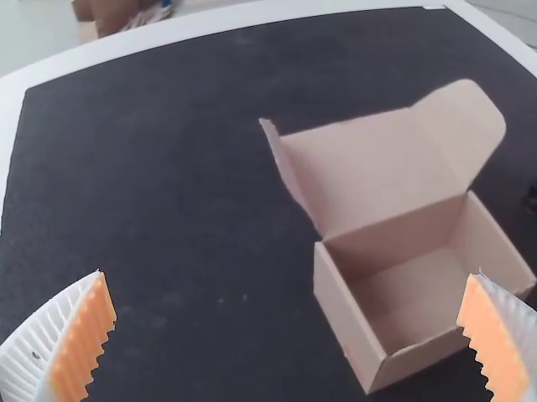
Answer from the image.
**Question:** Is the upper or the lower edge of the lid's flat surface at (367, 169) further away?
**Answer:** upper

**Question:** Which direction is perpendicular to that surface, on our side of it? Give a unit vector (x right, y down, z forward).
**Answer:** [-0.02, -0.58, -0.82]

